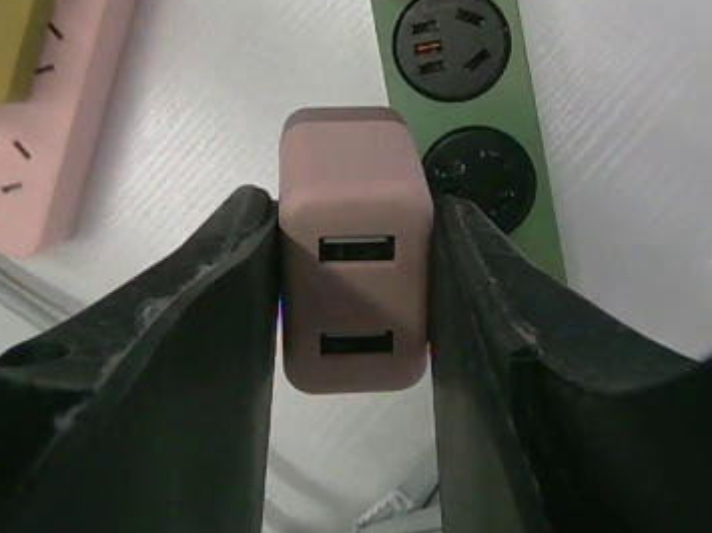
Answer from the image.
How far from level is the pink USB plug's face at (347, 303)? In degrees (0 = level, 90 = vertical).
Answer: 18°
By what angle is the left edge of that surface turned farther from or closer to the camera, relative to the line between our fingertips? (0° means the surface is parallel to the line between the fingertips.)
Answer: 3° closer to the camera
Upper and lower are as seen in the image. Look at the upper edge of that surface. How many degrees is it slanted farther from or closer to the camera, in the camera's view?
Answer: 31° closer to the camera
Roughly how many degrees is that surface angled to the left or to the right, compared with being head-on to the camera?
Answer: 2° to the right
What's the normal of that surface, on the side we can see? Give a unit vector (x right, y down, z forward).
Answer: [0.04, 0.48, -0.88]
